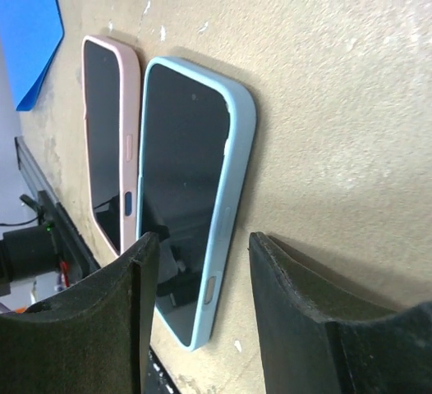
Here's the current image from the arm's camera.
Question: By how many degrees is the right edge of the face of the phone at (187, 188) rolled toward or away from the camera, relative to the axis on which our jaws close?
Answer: 54° toward

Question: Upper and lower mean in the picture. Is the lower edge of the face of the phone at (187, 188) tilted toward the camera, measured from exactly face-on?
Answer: nope

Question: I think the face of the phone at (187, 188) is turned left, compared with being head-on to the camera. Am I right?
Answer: yep

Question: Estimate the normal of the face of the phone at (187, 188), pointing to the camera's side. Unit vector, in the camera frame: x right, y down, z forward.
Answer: [-0.80, 0.18, -0.58]

